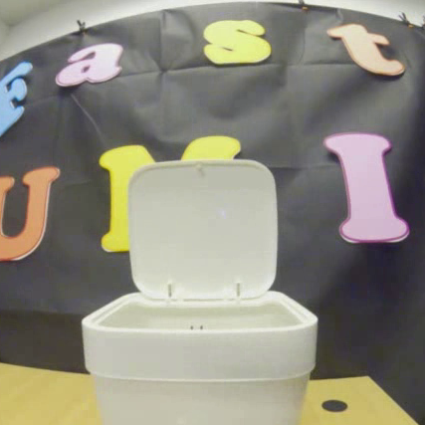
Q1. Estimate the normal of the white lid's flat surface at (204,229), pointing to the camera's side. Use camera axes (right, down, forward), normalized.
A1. [-0.04, -0.07, -1.00]

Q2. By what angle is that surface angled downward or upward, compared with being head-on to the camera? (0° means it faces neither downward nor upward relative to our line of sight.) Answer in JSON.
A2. {"direction": "up", "degrees": 1}

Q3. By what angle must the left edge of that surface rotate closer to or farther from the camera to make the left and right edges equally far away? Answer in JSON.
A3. {"turn": "closer", "degrees": 4}

